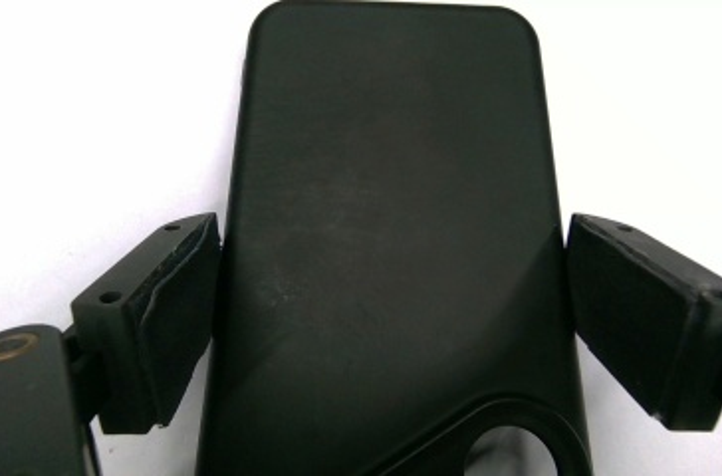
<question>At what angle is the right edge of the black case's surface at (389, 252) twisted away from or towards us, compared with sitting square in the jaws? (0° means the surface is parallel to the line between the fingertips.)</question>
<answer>Away by 2 deg.</answer>
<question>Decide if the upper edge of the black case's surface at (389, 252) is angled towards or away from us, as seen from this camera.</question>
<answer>Away.</answer>
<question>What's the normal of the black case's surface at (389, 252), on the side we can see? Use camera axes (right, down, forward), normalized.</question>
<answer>x=0.03, y=-0.27, z=-0.96</answer>
